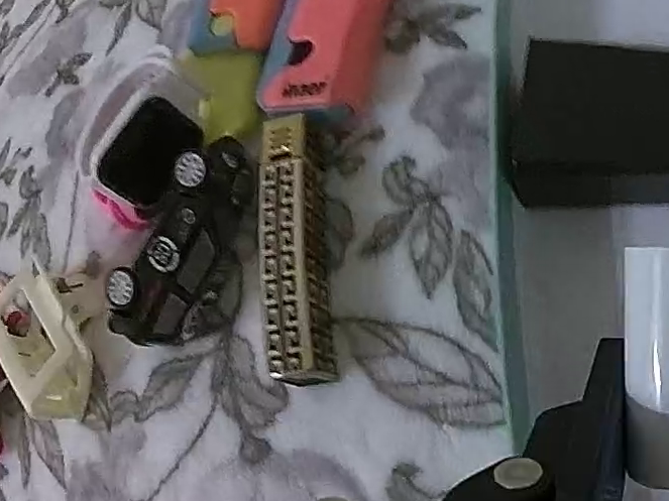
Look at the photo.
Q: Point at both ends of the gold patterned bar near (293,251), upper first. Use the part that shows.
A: (296,115) and (303,386)
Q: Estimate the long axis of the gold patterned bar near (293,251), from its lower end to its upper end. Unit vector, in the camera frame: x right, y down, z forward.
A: (-0.04, -0.94, 0.33)
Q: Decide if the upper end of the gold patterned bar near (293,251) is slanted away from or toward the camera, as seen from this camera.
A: away
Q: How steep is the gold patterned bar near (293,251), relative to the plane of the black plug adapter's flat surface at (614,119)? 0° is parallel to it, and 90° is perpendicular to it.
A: 2°
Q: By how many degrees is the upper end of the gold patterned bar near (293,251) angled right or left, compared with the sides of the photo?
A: 1° left
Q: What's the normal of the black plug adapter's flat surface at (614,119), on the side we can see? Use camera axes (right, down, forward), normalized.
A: (-0.37, -0.26, -0.89)
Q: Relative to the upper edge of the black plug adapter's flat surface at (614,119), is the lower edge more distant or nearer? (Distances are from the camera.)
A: nearer
